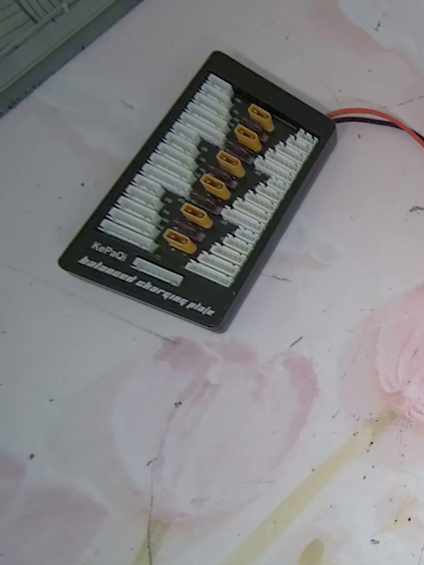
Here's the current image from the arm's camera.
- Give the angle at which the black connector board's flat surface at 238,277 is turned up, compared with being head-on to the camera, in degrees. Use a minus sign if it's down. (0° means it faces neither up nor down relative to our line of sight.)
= 17
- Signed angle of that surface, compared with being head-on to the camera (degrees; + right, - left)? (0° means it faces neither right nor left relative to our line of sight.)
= -8
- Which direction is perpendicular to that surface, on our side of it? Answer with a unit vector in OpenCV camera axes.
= [-0.17, -0.27, -0.95]
